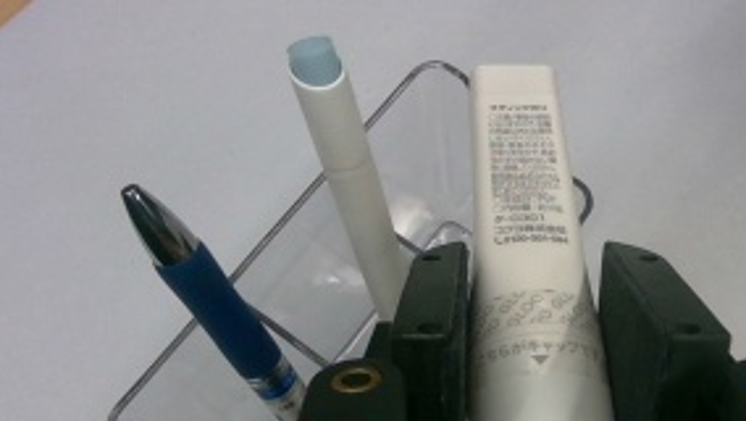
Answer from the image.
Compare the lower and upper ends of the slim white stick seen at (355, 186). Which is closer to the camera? Upper.
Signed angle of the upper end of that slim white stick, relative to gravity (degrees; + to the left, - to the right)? -7
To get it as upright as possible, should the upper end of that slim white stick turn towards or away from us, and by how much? Turn it towards us by 29°.
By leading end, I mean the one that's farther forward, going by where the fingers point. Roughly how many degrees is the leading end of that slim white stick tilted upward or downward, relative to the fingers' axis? Down by 61°.
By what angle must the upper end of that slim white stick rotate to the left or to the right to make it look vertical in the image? Turn it right by 18°.
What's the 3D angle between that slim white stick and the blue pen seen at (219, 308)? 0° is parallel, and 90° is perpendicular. 4°.
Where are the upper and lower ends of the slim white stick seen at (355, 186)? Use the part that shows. (306, 38) and (398, 317)
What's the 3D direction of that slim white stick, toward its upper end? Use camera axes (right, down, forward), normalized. x=-0.24, y=-0.80, z=-0.56
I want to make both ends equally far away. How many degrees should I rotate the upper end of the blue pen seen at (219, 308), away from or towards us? Turn it away from us by 37°.
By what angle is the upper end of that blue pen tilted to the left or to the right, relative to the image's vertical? Left by 37°.
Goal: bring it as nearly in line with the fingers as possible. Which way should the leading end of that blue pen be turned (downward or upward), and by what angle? Turn it up by 60°.
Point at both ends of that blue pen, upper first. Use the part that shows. (128, 186) and (301, 417)
